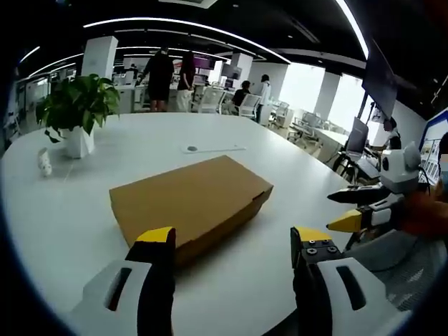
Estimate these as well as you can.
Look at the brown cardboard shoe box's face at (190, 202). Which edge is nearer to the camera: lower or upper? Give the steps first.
Normal (right, down, forward): [0.19, -0.83, -0.53]
Result: lower
